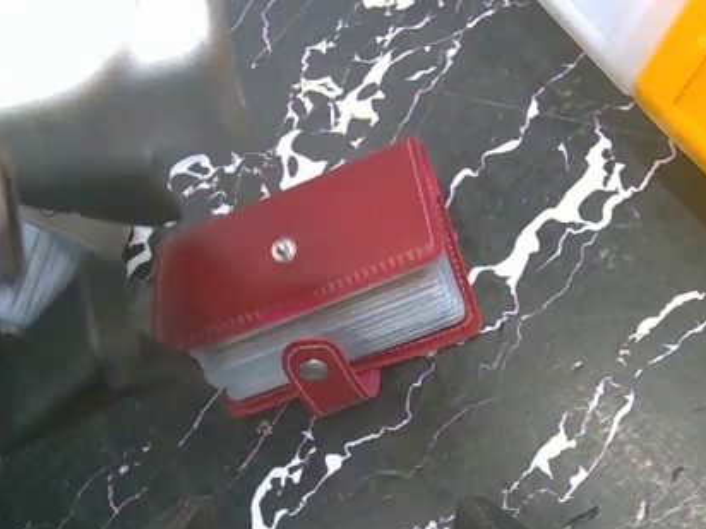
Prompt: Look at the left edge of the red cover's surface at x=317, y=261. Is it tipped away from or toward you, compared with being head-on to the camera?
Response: Away

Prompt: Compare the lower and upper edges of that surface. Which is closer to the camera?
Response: Lower

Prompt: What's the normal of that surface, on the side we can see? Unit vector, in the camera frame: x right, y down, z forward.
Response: [-0.33, -0.57, -0.76]

